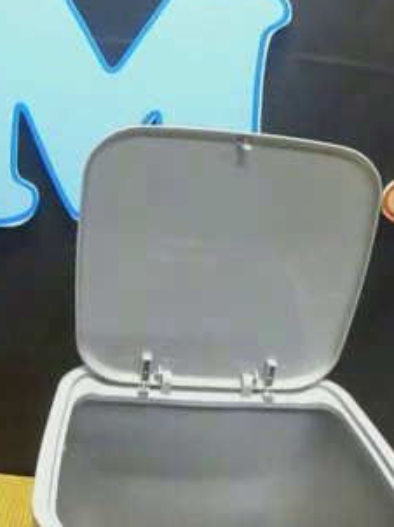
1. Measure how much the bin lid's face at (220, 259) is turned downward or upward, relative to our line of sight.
21° downward.
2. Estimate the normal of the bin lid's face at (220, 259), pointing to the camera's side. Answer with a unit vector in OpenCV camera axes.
(0.09, 0.36, -0.93)
